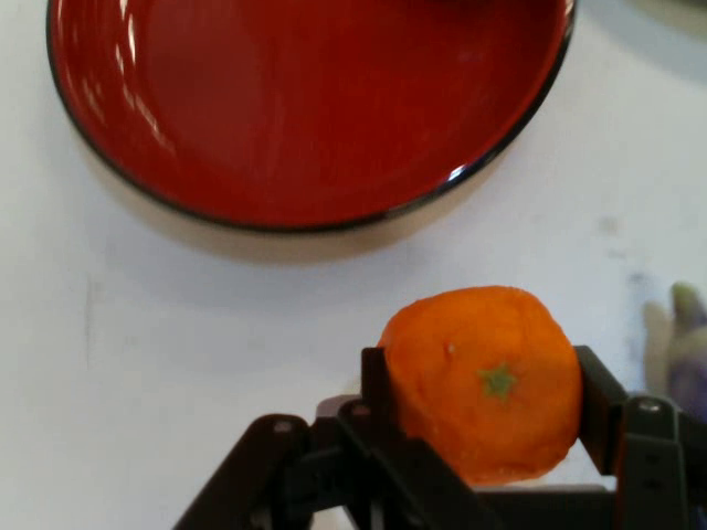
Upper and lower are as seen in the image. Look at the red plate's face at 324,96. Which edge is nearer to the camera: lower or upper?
Lower
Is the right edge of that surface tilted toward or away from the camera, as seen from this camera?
Toward
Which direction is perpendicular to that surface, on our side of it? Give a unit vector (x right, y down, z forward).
[-0.11, -0.31, -0.95]
